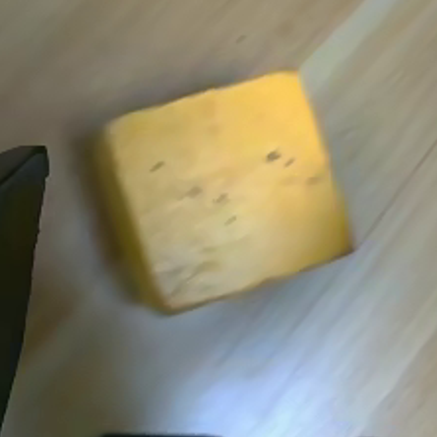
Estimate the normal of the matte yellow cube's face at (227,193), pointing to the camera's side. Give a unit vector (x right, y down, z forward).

x=0.23, y=-0.01, z=-0.97

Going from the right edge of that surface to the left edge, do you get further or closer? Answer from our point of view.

closer

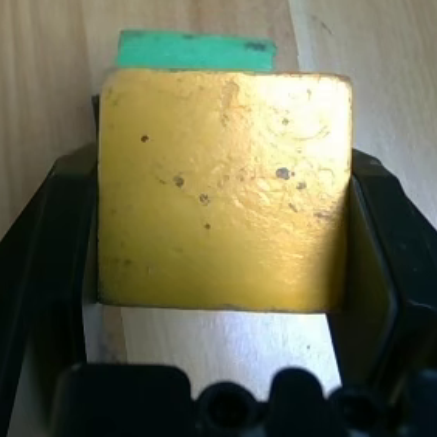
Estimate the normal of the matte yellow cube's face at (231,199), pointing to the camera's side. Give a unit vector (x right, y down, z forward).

x=0.06, y=0.12, z=-0.99

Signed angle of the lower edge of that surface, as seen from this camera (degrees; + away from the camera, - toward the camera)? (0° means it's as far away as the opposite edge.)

5

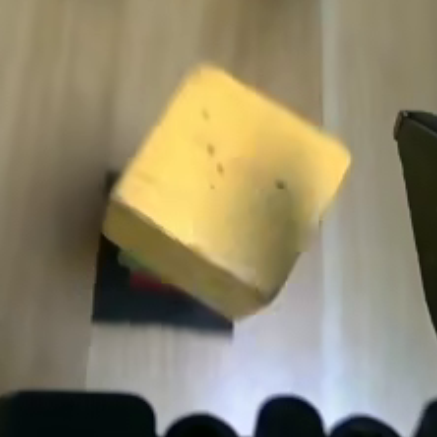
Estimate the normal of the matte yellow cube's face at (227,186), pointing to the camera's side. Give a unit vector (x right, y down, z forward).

x=0.22, y=-0.25, z=-0.94

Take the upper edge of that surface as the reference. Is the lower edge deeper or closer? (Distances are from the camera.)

closer

